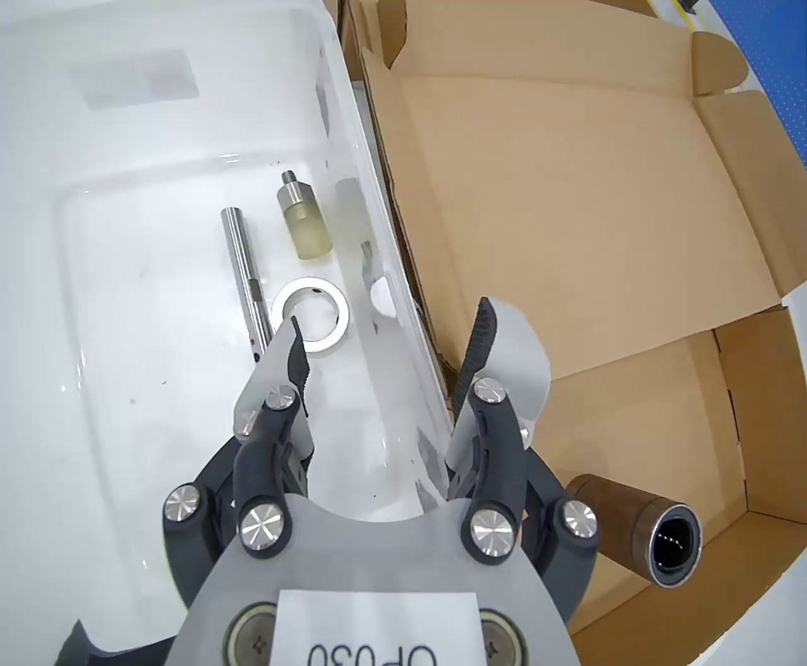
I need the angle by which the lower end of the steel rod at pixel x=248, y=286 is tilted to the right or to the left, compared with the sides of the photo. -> 14 degrees right
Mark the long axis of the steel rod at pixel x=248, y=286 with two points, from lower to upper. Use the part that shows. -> x=267, y=359 and x=229, y=207
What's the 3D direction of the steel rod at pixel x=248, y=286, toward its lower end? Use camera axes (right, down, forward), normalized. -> x=0.29, y=0.95, z=-0.06
